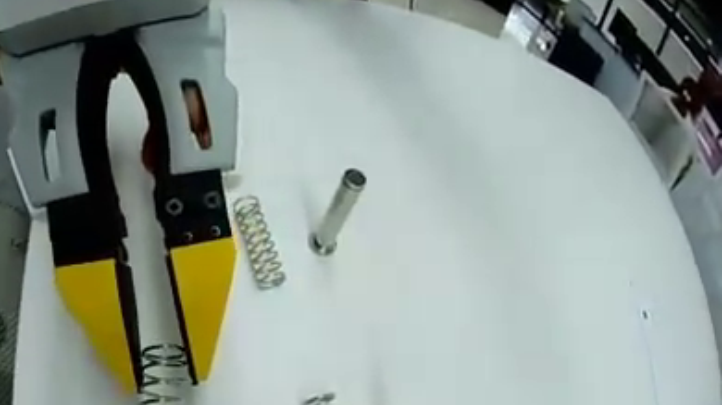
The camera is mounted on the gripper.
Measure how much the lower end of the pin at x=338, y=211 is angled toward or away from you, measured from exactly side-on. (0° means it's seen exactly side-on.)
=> 50 degrees away from me.
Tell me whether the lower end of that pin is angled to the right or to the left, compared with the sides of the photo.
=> To the left.
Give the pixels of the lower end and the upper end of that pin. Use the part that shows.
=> x=316, y=252 and x=359, y=170
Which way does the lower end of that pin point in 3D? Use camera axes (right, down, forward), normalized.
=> (-0.36, 0.59, 0.72)
